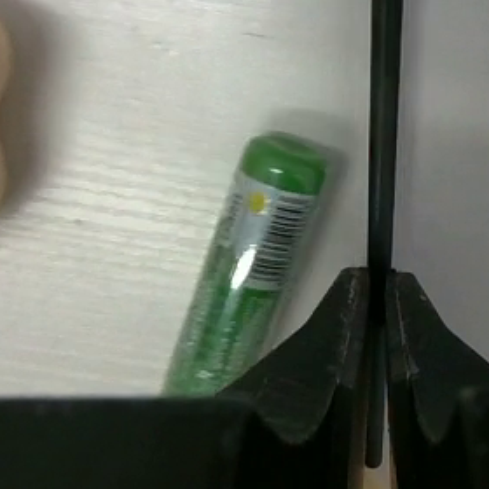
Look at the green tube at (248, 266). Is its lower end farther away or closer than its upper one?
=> Farther away
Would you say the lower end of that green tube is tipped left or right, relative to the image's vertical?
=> Left
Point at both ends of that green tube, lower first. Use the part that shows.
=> (199, 405) and (294, 135)
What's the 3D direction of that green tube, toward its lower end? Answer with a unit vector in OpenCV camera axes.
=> (-0.29, 0.87, 0.40)
